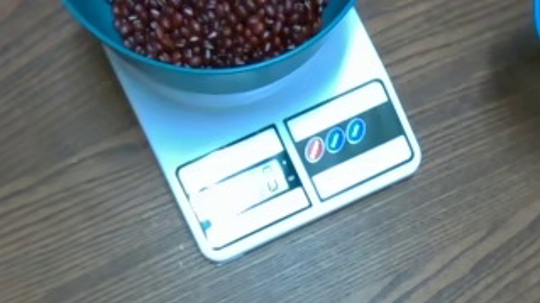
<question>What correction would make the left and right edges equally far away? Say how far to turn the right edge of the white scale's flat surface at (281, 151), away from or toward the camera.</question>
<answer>turn it 4 degrees toward the camera</answer>
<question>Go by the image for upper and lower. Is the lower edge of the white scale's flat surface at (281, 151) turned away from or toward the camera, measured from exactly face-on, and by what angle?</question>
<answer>14 degrees toward</answer>
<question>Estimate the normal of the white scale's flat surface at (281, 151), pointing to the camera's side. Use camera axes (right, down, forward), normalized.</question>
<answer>x=0.04, y=-0.24, z=-0.97</answer>
